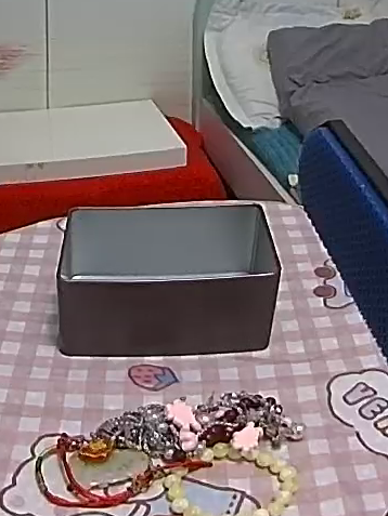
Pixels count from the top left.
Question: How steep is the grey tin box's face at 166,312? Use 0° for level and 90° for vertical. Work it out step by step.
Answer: Normal (right, down, forward): (0.09, 0.56, -0.82)
Up: (0.04, -0.83, -0.56)
Result: 90 deg

